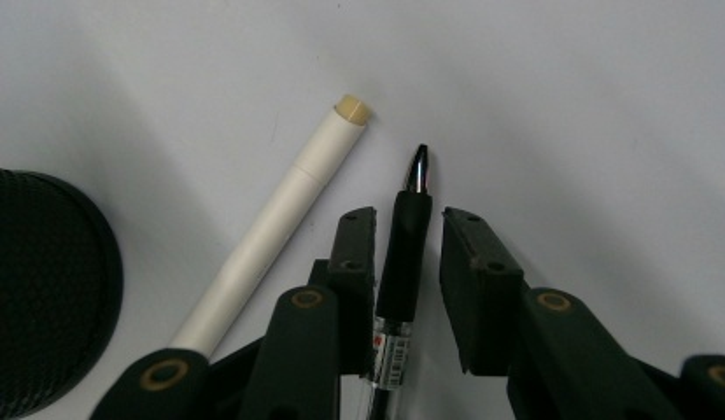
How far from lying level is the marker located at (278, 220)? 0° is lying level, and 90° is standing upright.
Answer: 0°
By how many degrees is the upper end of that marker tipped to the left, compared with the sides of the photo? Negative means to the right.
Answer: -35
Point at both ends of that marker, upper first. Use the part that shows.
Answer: (361, 101) and (185, 355)
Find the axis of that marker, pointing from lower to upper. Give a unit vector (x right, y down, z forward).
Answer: [0.56, -0.83, 0.06]
